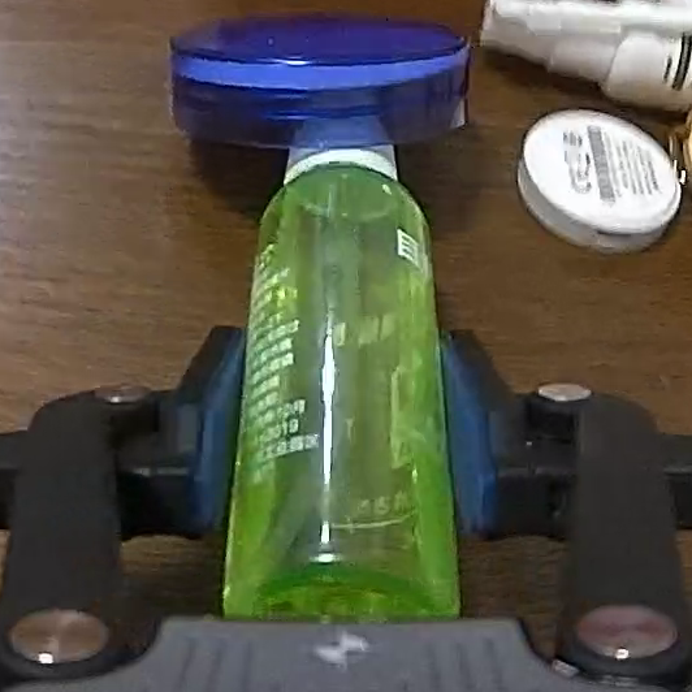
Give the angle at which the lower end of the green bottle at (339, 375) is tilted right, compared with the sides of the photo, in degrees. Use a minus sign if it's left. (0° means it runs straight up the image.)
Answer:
0
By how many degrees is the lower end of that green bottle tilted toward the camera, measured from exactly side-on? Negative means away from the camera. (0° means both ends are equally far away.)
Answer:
47
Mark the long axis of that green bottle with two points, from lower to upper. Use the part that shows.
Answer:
(339, 622) and (339, 127)
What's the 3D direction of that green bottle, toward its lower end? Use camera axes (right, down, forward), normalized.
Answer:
(0.00, 0.71, -0.71)
